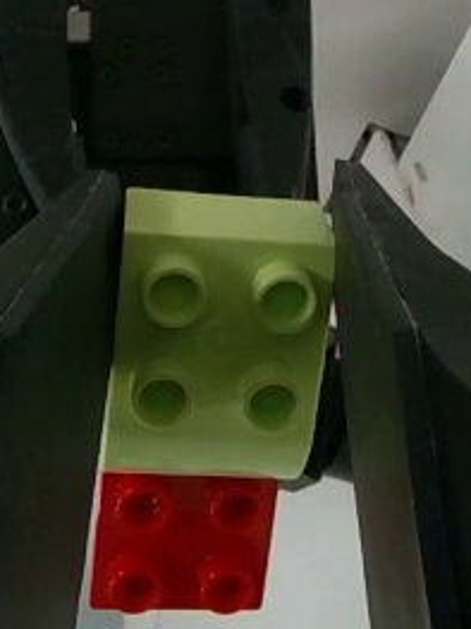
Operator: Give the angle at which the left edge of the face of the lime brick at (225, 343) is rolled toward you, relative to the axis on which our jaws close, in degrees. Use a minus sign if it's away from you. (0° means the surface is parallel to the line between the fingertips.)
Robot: 5
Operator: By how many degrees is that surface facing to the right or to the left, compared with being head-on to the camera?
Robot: 3 degrees right
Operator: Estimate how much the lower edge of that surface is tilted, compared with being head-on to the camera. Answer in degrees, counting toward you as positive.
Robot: -29
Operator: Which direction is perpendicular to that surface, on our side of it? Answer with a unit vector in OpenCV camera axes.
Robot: x=0.05, y=0.46, z=-0.89
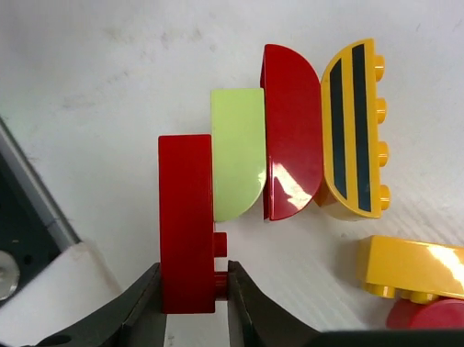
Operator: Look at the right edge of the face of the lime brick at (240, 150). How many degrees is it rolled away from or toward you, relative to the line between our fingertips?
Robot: 3 degrees toward
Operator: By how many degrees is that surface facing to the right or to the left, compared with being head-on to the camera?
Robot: 1 degree right
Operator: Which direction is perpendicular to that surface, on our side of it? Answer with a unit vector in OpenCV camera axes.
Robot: x=0.00, y=-0.16, z=-0.99
